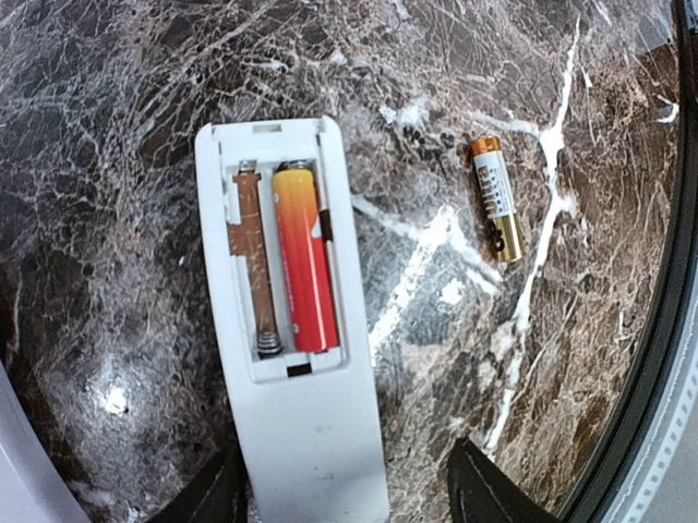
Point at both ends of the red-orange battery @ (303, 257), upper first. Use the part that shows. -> (288, 163) and (320, 351)
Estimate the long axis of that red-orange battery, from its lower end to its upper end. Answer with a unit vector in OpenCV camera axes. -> (-0.17, -0.99, -0.01)
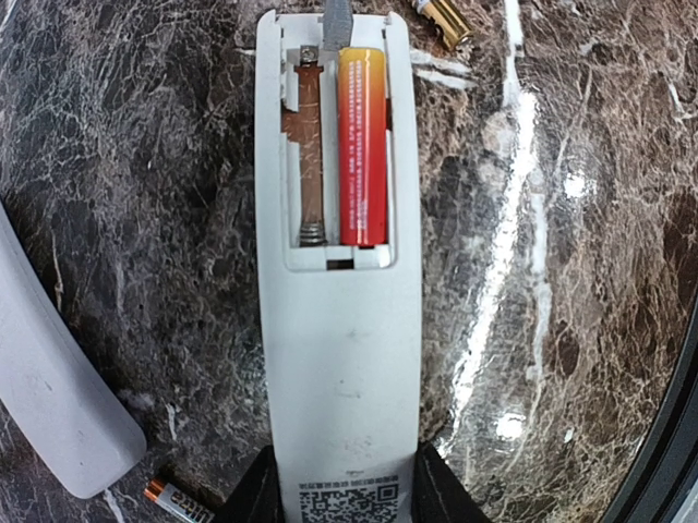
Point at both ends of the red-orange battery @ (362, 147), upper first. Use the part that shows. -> (359, 48) and (364, 246)
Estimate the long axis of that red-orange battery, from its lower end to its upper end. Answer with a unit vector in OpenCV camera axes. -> (-0.02, -0.98, -0.18)
